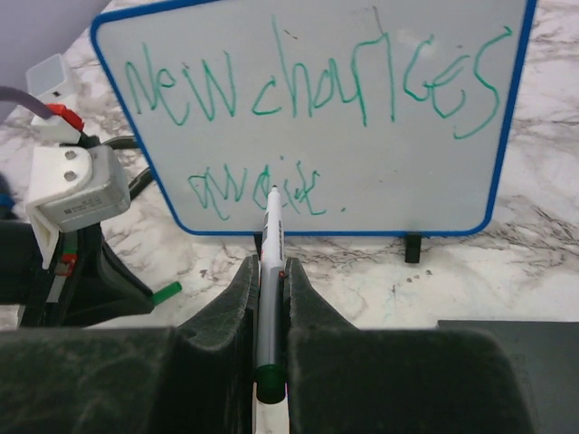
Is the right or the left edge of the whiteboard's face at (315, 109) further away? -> Left
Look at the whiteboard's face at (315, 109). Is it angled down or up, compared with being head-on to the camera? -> Down
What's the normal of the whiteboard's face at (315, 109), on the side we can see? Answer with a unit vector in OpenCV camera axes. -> x=-0.20, y=0.62, z=-0.75
